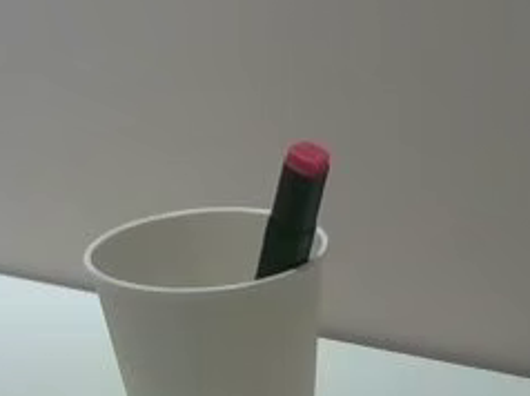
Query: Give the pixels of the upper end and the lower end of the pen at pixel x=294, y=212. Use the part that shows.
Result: x=313, y=143 and x=275, y=281
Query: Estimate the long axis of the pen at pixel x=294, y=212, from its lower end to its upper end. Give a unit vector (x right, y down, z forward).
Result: x=0.21, y=-0.83, z=-0.52
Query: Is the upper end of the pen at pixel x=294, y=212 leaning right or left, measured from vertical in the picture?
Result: Right.
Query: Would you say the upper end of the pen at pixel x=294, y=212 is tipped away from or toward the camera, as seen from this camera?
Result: Toward the camera.
